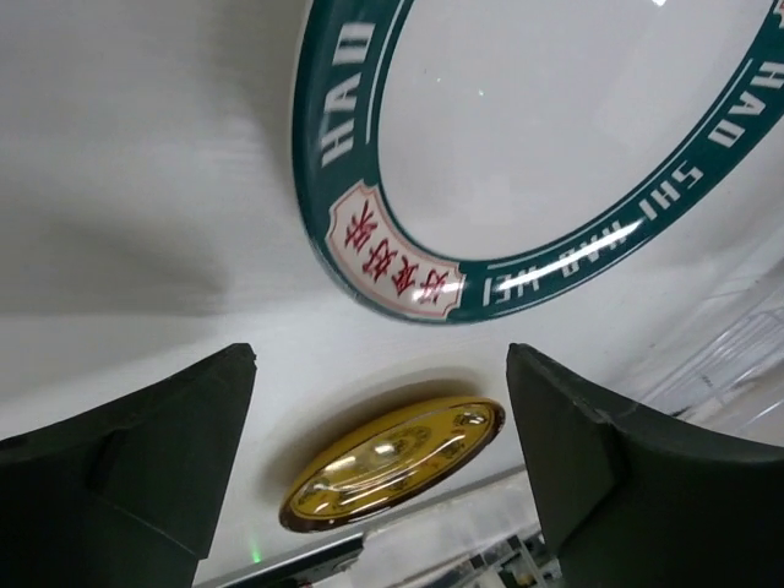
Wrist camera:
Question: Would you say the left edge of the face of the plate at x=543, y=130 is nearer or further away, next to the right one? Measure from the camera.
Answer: Nearer.

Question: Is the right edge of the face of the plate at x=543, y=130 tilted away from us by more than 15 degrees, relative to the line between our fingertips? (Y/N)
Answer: Y

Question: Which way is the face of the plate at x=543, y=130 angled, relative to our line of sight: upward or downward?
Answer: Downward.

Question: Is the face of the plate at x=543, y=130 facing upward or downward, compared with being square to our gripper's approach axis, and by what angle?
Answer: 1 degree downward.

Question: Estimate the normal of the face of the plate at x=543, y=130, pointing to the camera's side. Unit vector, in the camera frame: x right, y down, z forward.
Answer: x=0.40, y=0.71, z=-0.58

